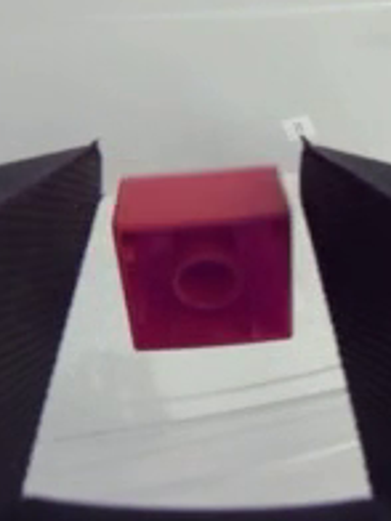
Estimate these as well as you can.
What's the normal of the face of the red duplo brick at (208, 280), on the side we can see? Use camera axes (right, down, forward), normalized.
x=0.02, y=0.53, z=-0.85

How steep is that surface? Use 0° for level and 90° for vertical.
47 degrees

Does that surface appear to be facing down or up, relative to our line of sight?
down

